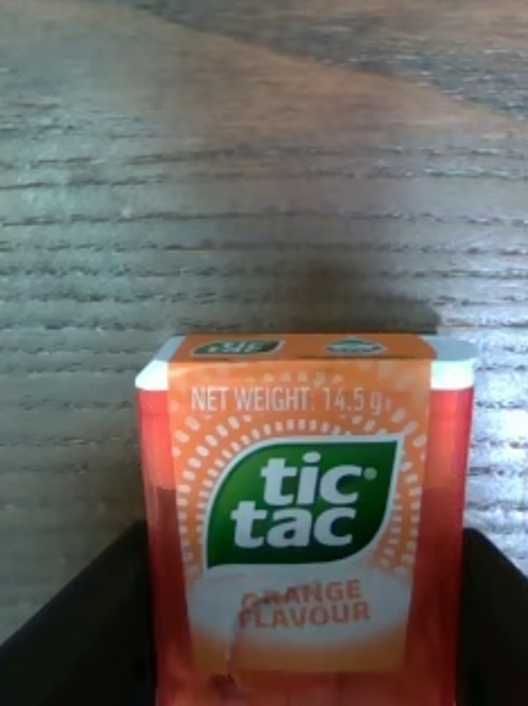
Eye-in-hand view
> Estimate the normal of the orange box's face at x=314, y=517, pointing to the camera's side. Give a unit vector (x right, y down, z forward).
x=-0.02, y=0.20, z=-0.98
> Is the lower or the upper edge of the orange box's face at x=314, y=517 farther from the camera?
lower
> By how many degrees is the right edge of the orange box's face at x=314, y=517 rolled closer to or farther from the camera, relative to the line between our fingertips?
4° farther
